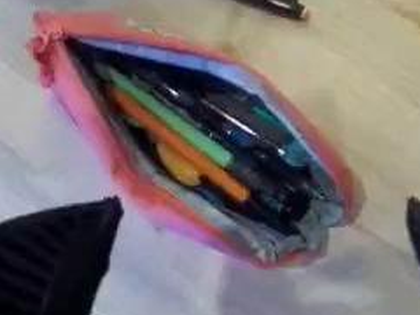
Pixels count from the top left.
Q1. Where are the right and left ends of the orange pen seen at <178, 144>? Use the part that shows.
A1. <247, 198> and <107, 89>

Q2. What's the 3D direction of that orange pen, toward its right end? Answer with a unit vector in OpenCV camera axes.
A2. x=0.76, y=0.60, z=-0.26

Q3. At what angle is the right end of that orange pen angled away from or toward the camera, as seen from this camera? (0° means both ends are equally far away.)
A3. 18 degrees toward the camera.

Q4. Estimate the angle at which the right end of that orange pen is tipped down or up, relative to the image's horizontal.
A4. 38 degrees down.

